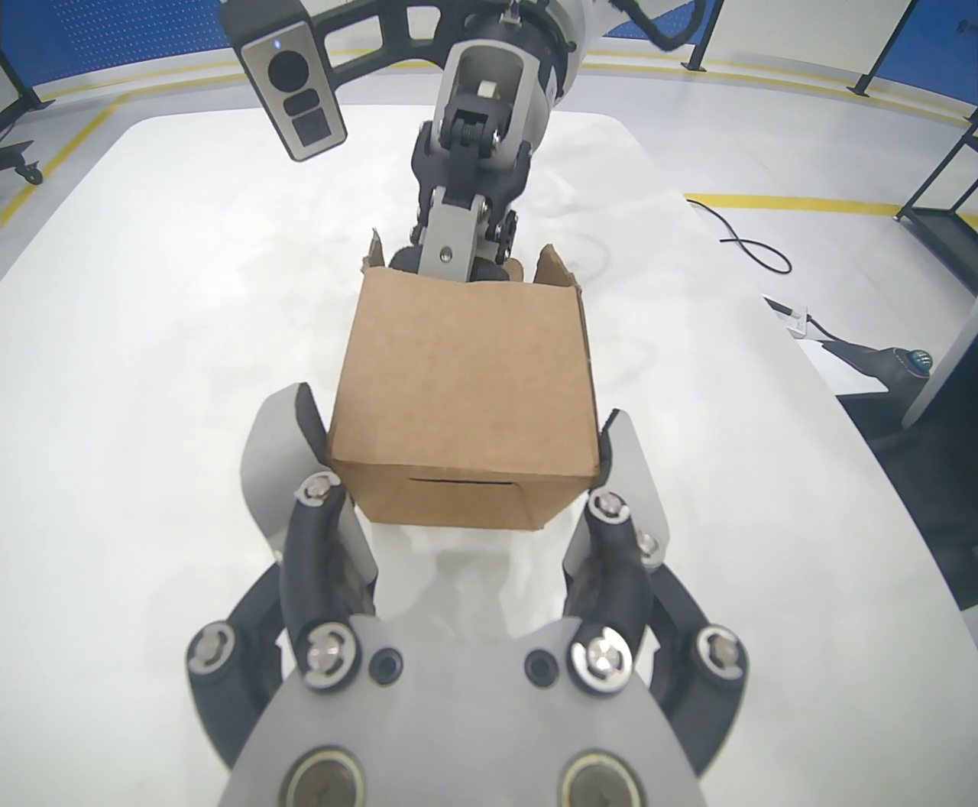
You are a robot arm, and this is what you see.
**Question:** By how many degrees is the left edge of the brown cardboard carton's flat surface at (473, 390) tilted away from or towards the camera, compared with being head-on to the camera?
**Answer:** 6° towards

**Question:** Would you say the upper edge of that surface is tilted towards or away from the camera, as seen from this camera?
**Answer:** away

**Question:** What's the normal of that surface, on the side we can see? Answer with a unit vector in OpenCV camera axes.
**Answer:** x=0.12, y=-0.51, z=-0.85

